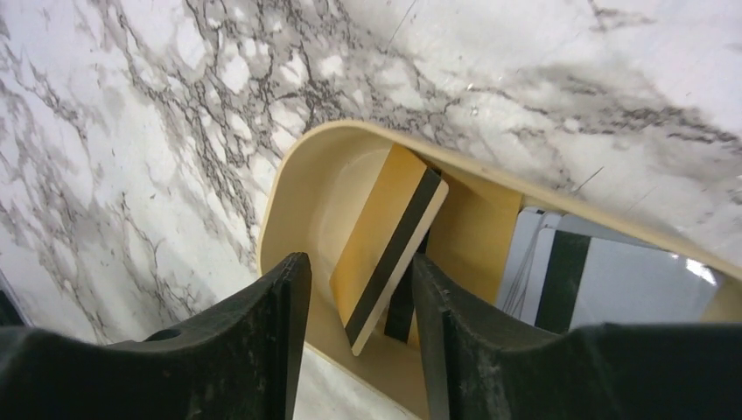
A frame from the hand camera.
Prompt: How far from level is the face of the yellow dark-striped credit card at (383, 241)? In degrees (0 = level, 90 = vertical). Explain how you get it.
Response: Normal (right, down, forward): (-0.76, -0.15, -0.63)
Up: (-0.45, 0.11, -0.89)
Result: 28°

